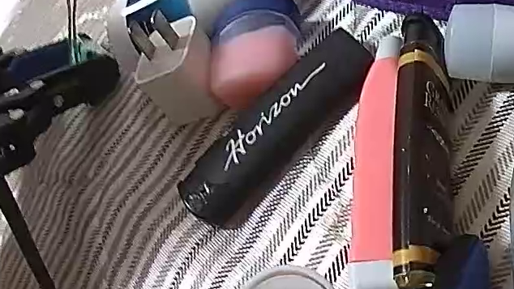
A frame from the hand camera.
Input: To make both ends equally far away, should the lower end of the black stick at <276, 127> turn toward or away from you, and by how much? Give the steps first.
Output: Ends: lower <193, 218>; upper <366, 43>
Axis, upper to lower (right, down, forward): x=-0.72, y=0.69, z=0.08
Result: Turn it 2° toward me.
